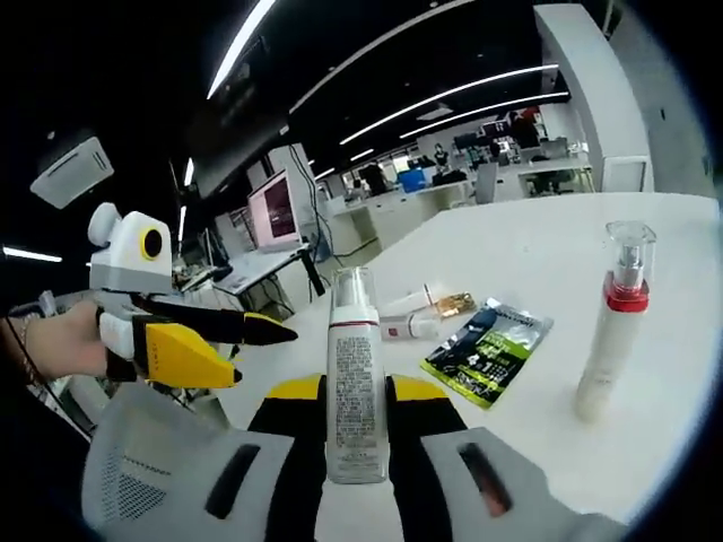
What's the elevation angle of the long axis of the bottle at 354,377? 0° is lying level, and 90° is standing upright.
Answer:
30°
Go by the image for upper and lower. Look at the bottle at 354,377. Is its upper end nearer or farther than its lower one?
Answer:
farther
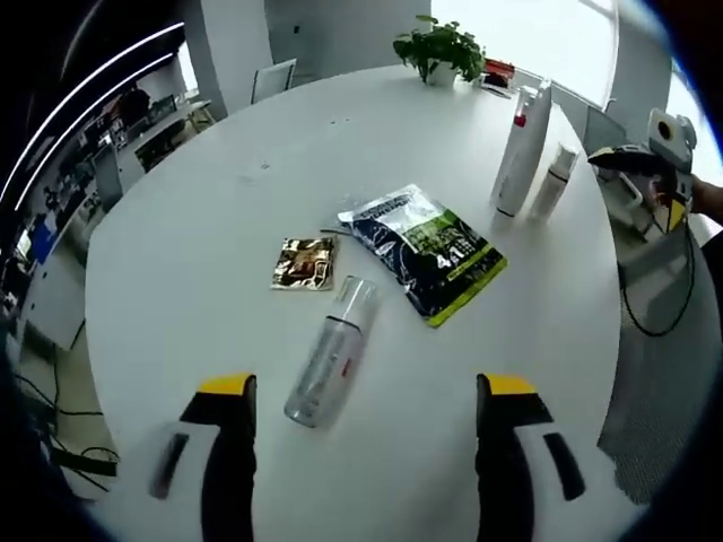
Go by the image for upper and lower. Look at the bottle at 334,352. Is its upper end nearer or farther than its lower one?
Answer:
farther
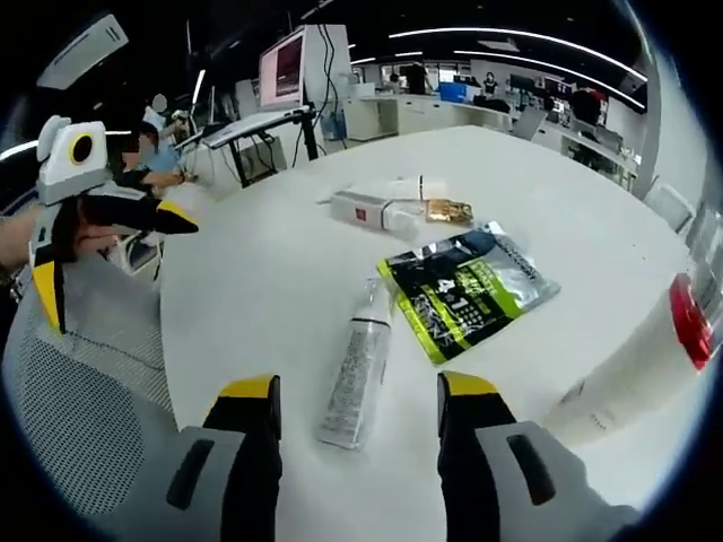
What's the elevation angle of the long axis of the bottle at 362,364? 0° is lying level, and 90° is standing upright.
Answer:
2°
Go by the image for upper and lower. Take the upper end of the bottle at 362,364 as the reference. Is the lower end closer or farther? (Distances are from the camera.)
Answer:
closer
